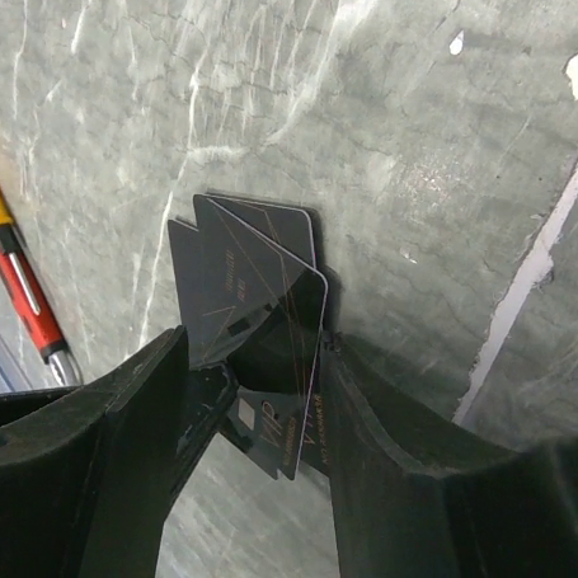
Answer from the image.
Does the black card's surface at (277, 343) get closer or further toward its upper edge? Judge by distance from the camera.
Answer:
closer
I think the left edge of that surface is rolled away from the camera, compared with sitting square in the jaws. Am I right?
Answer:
yes
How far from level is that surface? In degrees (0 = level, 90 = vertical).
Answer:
1°
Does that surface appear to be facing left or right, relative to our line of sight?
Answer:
left
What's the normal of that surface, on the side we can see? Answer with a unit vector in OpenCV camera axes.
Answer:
(-0.72, 0.35, -0.60)
